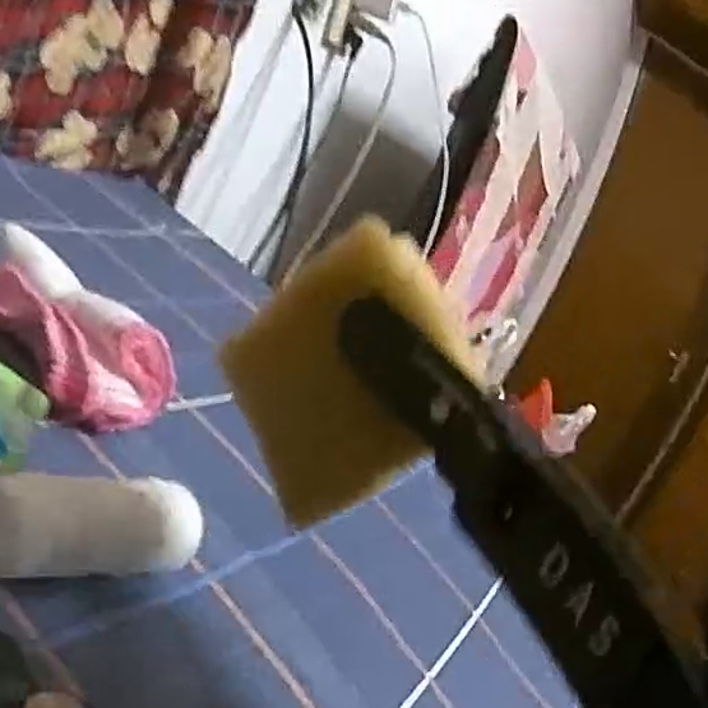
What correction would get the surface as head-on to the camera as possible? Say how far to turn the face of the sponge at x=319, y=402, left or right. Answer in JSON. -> {"turn": "right", "degrees": 22}
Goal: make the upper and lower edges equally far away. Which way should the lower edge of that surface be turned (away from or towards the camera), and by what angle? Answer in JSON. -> {"turn": "towards", "degrees": 4}
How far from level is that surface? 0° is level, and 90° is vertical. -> 88 degrees.
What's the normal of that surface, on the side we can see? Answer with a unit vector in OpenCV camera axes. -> (-0.34, 0.02, -0.94)
